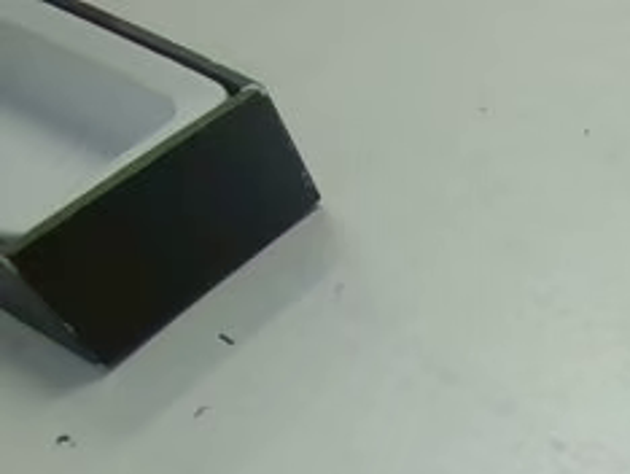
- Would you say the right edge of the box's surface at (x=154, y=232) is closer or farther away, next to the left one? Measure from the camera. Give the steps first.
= Normal (right, down, forward): (0.59, 0.24, -0.77)
Result: farther away
